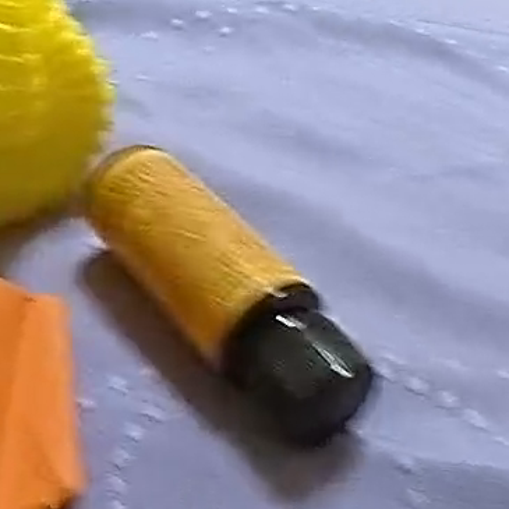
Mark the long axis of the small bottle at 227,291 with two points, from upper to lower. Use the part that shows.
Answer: 104,159 and 345,427
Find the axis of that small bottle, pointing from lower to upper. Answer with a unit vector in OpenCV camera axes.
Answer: x=-0.58, y=-0.60, z=0.54
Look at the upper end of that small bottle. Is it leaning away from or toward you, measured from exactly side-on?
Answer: away
